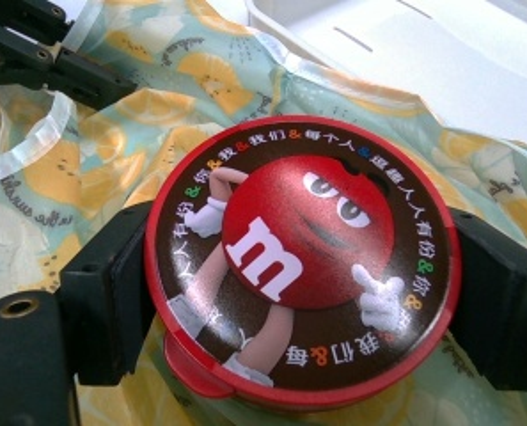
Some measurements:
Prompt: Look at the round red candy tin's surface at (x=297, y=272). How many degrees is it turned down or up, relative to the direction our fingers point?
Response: up by 45°

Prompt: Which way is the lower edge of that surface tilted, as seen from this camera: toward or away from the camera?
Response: toward

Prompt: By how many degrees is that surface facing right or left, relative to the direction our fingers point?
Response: left by 1°

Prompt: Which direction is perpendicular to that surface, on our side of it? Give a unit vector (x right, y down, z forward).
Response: [0.01, -0.47, -0.88]

